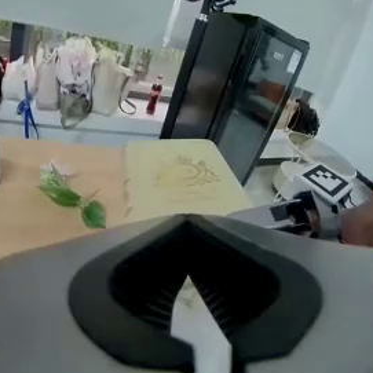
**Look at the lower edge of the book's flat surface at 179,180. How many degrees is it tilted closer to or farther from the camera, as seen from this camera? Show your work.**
Normal (right, down, forward): (0.10, -0.64, -0.76)
Result: 41° closer

